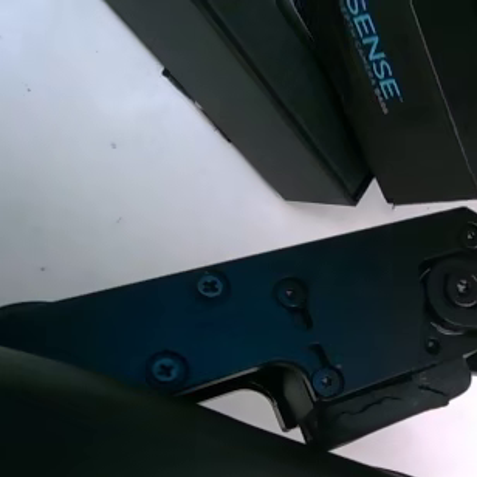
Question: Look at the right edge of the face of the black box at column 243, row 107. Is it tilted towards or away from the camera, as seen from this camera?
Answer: Towards.

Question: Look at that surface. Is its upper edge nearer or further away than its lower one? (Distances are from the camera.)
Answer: Nearer.

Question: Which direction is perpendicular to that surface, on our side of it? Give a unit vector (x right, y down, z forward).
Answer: x=-0.52, y=0.79, z=-0.31

